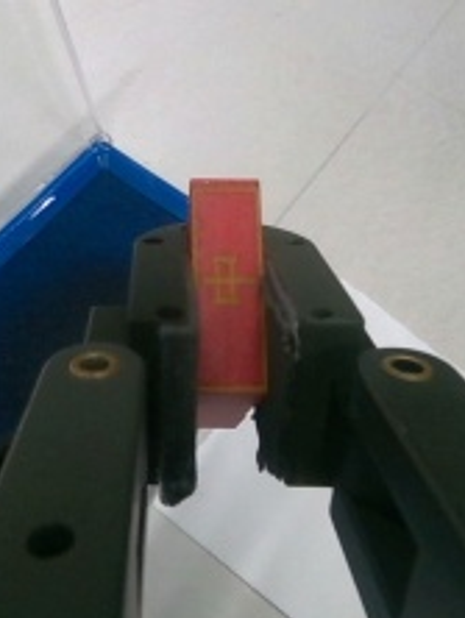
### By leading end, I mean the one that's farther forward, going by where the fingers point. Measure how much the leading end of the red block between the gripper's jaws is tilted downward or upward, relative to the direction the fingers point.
Upward by 62 degrees

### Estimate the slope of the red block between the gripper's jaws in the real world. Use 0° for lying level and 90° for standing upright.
14 degrees

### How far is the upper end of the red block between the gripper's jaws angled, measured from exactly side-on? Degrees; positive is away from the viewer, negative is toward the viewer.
13

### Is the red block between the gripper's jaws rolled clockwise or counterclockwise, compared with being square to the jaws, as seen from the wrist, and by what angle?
Counterclockwise by 4 degrees

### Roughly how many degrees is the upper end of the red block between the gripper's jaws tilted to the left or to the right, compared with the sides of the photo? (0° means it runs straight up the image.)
To the left by 4 degrees

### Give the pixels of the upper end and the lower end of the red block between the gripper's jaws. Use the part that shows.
x=221, y=177 and x=240, y=424

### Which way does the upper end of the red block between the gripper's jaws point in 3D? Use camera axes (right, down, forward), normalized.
x=-0.08, y=-0.97, z=0.21

